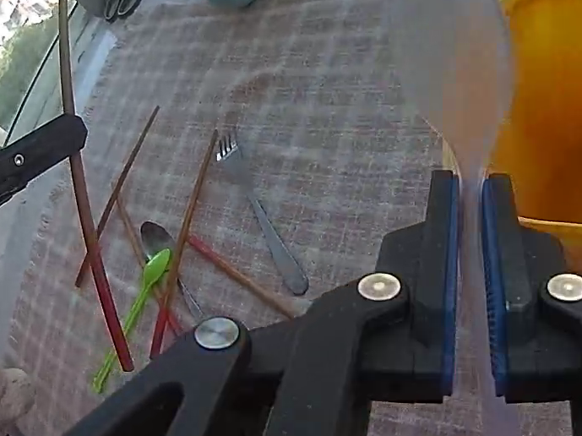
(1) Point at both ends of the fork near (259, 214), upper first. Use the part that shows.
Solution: (219, 131) and (304, 294)
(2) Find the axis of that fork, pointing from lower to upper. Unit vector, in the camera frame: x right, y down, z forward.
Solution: x=-0.40, y=-0.70, z=0.60
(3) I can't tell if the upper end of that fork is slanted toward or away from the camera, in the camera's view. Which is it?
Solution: Away.
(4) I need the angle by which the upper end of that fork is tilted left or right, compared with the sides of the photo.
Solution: 27 deg left.
